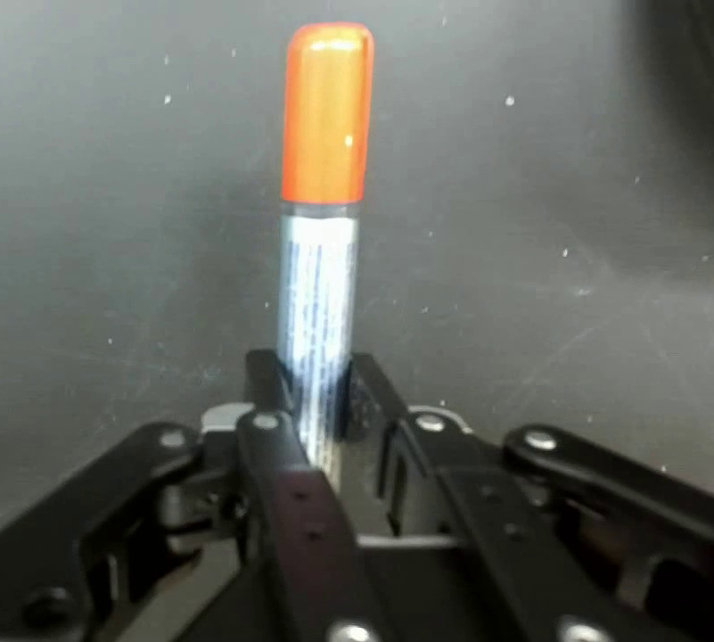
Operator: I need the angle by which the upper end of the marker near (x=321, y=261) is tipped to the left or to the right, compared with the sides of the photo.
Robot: 2° to the right.
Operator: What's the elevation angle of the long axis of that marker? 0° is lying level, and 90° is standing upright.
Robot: 2°.
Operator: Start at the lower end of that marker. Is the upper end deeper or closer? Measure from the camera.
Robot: Closer.
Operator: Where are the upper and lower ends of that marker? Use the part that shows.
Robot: (x=332, y=23) and (x=312, y=483)
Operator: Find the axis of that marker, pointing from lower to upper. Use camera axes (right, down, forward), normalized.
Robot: [0.06, -0.95, -0.32]
